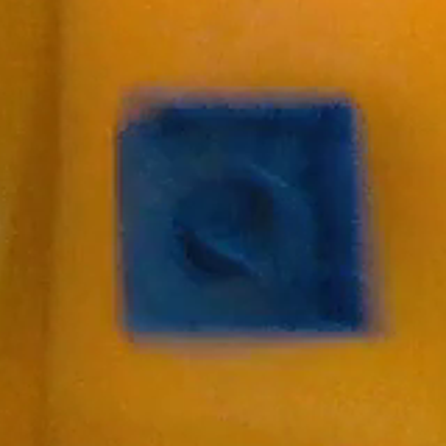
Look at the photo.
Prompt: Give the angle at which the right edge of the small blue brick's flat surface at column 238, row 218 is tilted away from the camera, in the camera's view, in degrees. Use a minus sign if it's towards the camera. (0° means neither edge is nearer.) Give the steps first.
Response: Normal (right, down, forward): (-0.15, 0.15, -0.98)
Result: -8

